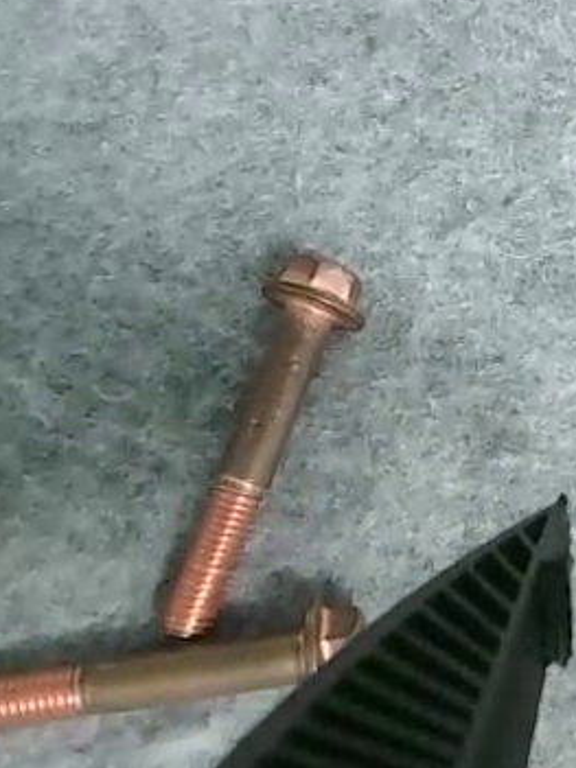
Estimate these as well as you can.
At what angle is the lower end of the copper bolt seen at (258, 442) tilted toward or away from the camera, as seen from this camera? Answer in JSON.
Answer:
{"direction": "toward", "degrees": 6}
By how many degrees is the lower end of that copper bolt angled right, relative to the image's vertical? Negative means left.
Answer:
-22
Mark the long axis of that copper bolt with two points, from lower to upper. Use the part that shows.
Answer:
(180, 636) and (330, 261)
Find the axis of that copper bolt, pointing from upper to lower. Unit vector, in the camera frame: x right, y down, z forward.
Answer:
(-0.34, 0.93, -0.16)
